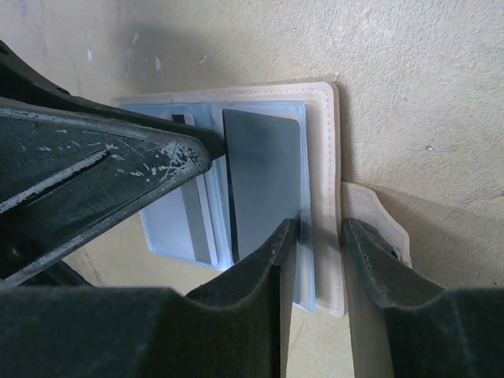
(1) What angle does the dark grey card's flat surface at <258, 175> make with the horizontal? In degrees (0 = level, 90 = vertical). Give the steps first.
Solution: Normal (right, down, forward): x=-0.69, y=0.27, z=-0.68
Up: x=-0.68, y=0.30, z=-0.67
Result: 2 degrees
